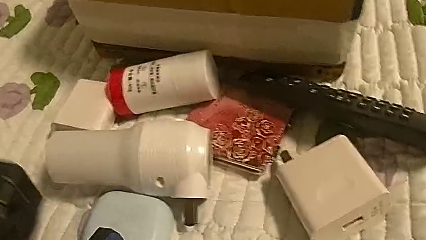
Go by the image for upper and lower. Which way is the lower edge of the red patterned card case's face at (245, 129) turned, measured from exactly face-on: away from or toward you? Toward.
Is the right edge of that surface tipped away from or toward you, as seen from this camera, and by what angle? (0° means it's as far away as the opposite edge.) 1 degree toward.
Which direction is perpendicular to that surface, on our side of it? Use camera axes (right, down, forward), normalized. (-0.08, -0.72, -0.69)
